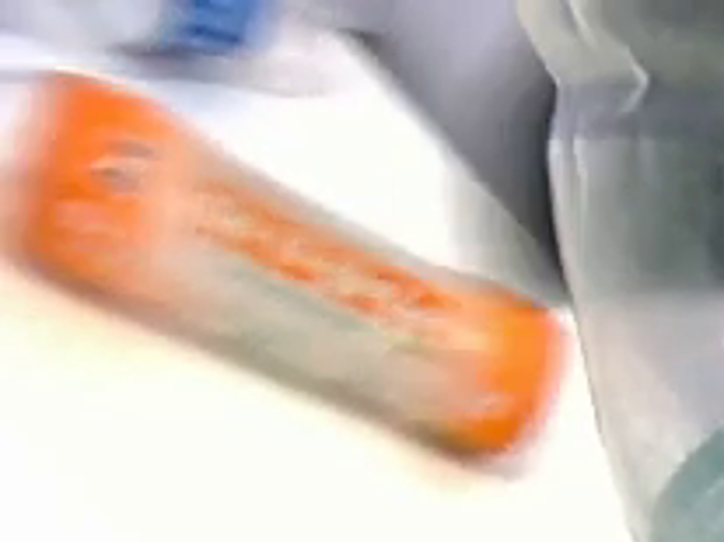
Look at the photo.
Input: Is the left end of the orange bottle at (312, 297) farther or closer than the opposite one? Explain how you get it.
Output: Ends: left (16, 157); right (548, 407)
Axis, right to left (right, down, forward): x=-0.90, y=-0.40, z=-0.17
Result: closer
